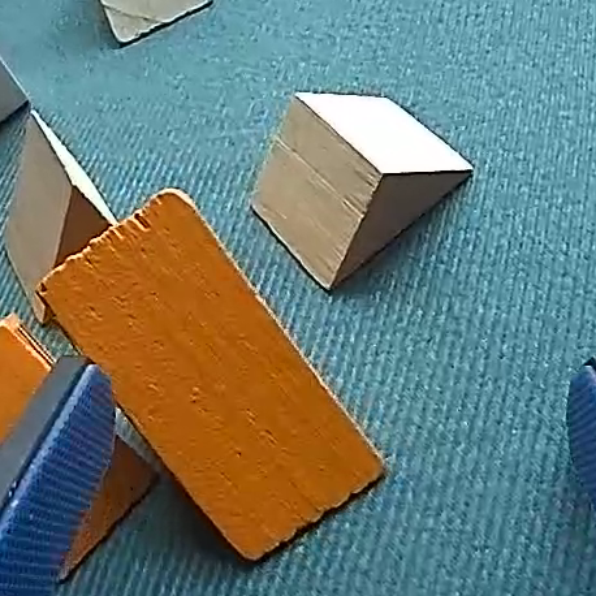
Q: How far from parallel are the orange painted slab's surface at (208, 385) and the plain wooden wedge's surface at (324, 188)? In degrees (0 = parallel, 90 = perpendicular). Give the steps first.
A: Normal (right, down, forward): (0.18, 0.06, -0.98)
Other normal: (-0.74, 0.11, -0.66)
Result: 58 degrees
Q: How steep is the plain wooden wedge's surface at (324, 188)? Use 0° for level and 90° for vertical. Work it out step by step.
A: Normal (right, down, forward): (-0.74, 0.11, -0.66)
Up: (-0.29, -0.46, -0.84)
Result: 44 degrees
